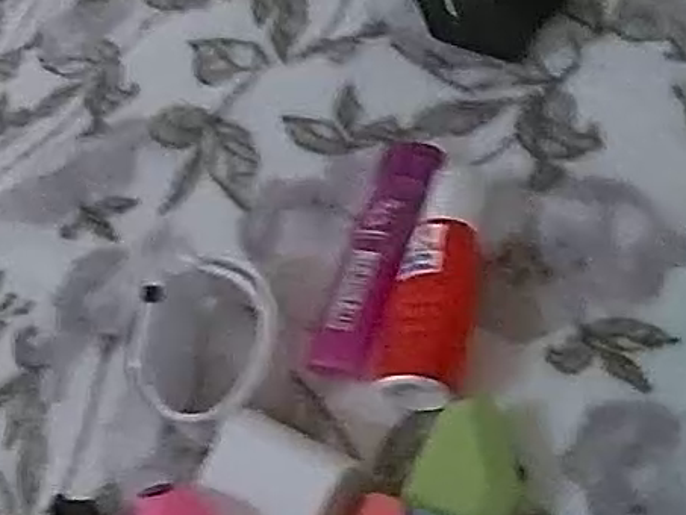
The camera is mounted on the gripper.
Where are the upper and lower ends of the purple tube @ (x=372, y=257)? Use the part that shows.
(x=417, y=139) and (x=332, y=377)
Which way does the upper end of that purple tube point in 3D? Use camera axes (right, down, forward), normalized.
(0.32, -0.85, 0.41)
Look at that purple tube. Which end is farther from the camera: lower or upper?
upper
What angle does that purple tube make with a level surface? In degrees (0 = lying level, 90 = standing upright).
0 degrees
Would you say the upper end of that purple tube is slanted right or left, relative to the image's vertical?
right
